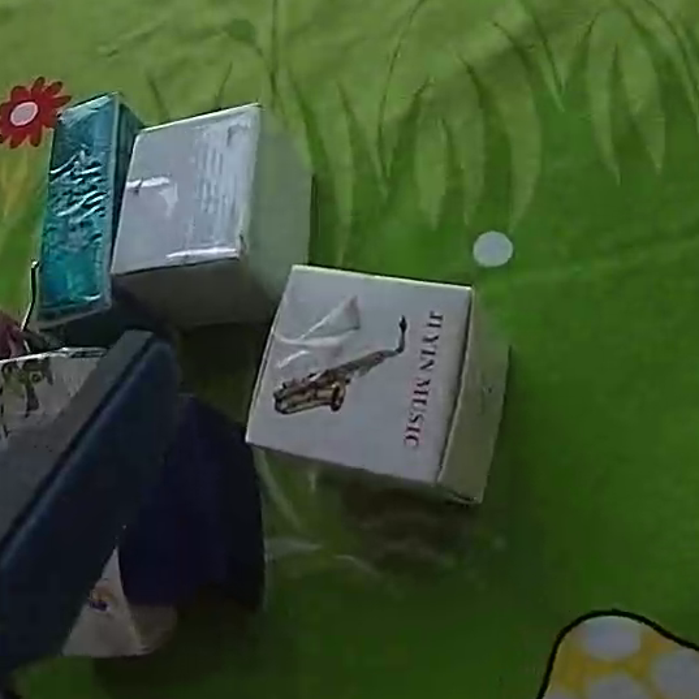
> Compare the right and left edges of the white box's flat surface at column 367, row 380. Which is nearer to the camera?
The right edge
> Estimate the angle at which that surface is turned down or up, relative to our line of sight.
14° up
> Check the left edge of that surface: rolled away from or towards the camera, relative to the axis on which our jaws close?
Away from the camera
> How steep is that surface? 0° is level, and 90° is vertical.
3°
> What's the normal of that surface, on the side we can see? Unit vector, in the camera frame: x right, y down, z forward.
[-0.36, -0.26, -0.90]
